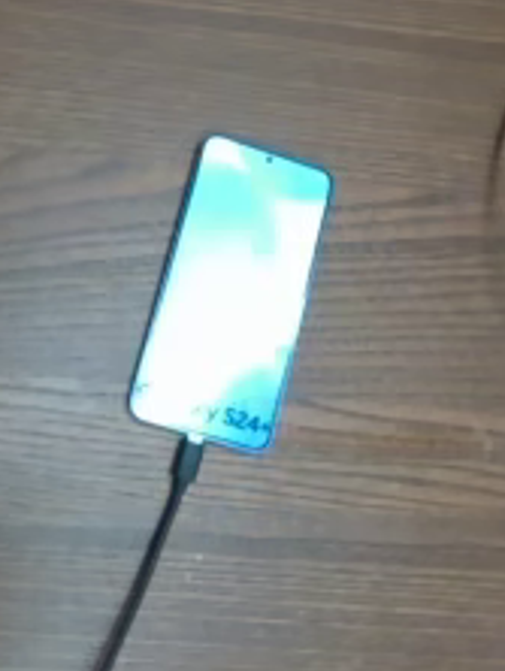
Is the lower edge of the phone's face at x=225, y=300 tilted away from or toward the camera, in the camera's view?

toward

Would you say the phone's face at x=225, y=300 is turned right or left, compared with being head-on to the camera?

right

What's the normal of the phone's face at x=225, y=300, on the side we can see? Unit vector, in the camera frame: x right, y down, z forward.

(0.29, -0.14, -0.95)

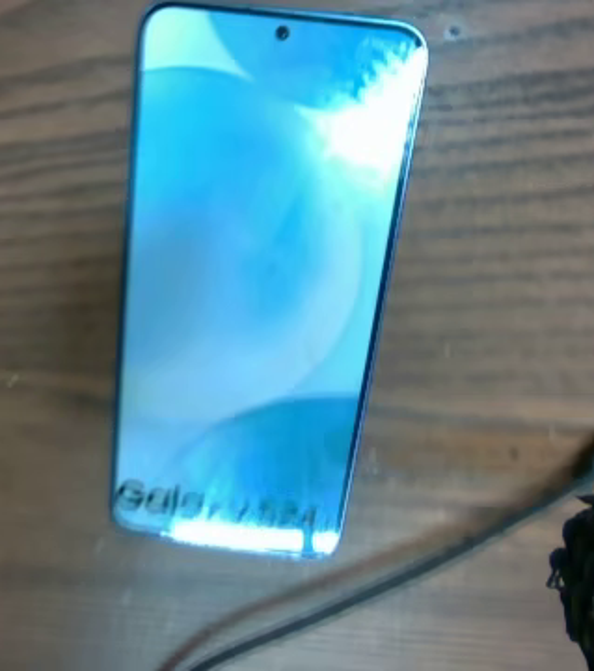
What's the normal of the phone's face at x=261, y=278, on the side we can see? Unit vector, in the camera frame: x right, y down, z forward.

(0.03, 0.28, -0.96)

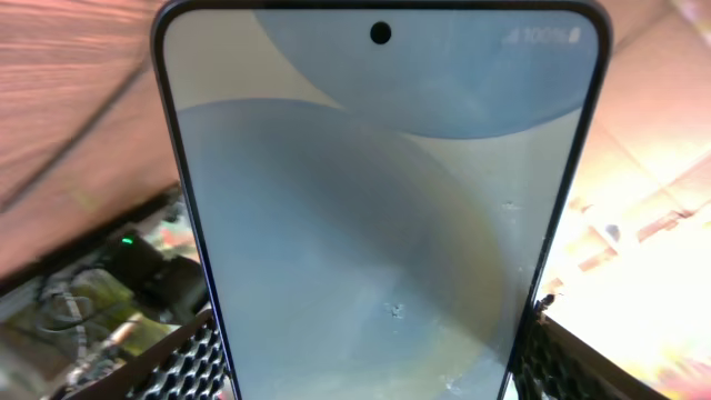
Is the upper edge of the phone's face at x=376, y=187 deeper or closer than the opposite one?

closer

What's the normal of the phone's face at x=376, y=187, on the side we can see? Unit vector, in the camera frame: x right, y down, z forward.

(-0.03, 0.43, -0.90)

